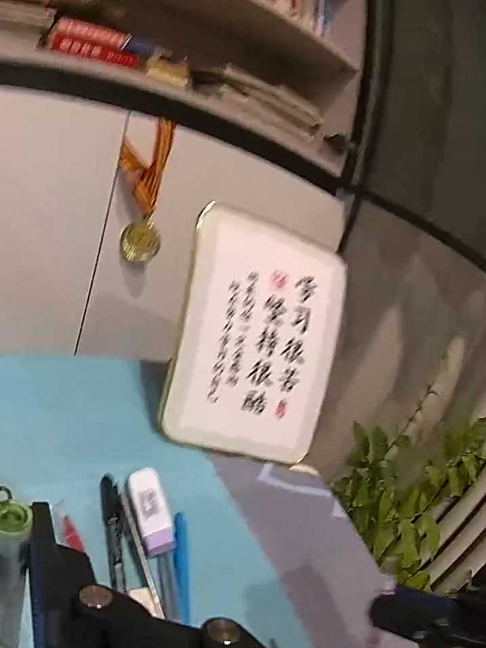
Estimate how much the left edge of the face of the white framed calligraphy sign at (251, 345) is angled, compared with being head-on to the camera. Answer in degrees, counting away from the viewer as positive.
-28
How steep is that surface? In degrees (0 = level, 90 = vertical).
65 degrees
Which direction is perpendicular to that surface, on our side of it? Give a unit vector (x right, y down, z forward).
x=0.46, y=0.02, z=-0.89
